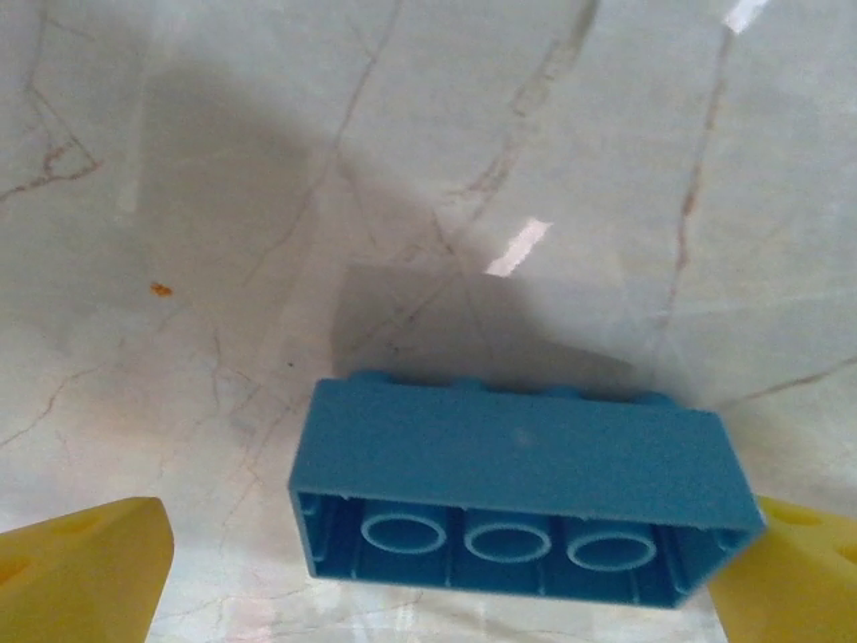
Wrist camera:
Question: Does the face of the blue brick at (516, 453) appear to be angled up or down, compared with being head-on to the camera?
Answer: up

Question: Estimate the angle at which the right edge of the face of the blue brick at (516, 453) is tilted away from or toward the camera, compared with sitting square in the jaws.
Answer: away from the camera by 4°

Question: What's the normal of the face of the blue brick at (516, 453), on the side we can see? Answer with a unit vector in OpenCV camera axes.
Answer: [0.06, -0.65, -0.75]

